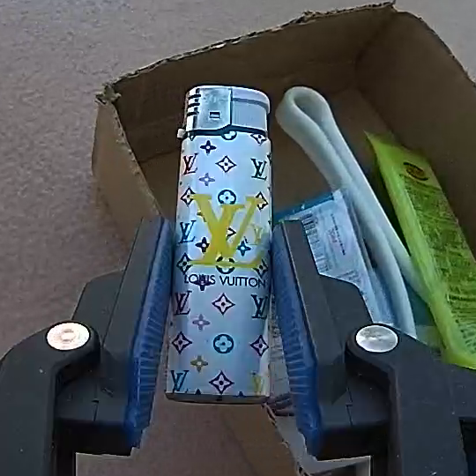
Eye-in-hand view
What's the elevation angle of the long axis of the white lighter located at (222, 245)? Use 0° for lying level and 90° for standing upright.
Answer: 0°
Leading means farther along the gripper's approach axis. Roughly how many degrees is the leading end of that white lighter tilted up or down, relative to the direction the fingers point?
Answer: up by 38°
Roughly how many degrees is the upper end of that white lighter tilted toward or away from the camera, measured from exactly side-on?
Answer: away by 23°
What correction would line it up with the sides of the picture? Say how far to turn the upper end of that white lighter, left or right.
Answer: turn it left by 1°
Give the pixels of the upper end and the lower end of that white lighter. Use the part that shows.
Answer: (225, 86) and (220, 402)
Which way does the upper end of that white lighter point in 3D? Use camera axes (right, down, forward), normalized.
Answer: (0.00, -0.93, 0.37)
